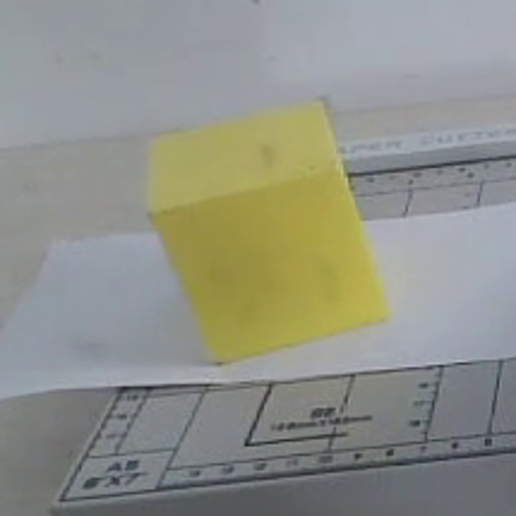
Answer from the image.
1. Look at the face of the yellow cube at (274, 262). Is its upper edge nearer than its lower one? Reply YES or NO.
YES
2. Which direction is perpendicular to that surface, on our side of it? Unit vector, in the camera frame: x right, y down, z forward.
[0.07, 0.45, -0.89]
